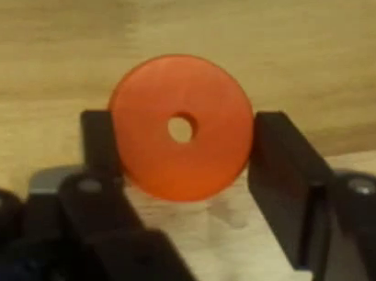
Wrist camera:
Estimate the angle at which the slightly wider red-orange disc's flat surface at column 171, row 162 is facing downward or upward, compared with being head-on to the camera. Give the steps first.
Normal (right, down, forward): [0.15, -0.08, -0.98]
Result: 3 deg upward
